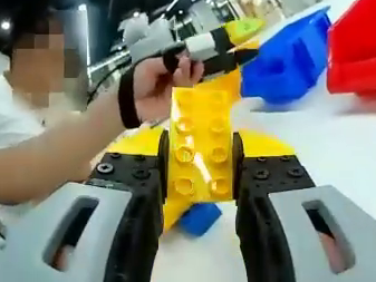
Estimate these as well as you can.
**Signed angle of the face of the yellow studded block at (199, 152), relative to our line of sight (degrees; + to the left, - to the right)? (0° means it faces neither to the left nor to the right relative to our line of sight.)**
1

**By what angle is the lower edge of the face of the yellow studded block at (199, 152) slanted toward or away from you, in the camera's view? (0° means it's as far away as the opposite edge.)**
21 degrees toward

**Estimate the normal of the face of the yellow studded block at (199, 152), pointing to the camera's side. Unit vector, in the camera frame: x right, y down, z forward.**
x=-0.05, y=-0.40, z=-0.92

